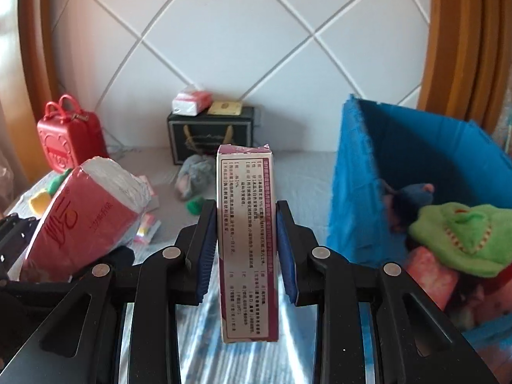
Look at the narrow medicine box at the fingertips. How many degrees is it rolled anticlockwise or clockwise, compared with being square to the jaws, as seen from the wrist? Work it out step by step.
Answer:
Ends: upper (246, 145); lower (249, 343)
Axis, lower to upper (right, down, forward): (-0.03, -0.98, 0.18)
Fingers: (-0.04, -0.44, 0.90)
Result: 1 degree anticlockwise
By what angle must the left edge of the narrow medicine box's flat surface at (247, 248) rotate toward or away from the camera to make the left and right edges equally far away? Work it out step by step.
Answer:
Normal (right, down, forward): (0.03, -0.18, -0.98)
Result: 0 degrees
